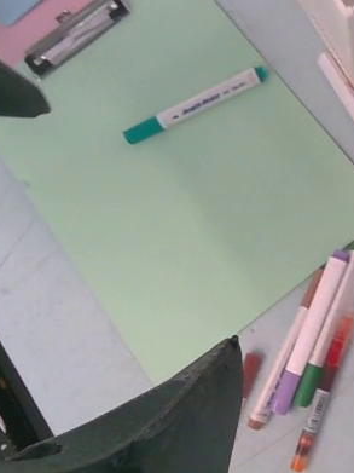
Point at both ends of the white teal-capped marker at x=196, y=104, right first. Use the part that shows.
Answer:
x=265, y=71 and x=126, y=138
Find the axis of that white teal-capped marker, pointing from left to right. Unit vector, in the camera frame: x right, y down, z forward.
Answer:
[0.86, -0.43, -0.27]
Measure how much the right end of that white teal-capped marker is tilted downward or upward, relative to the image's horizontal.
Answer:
26 degrees upward
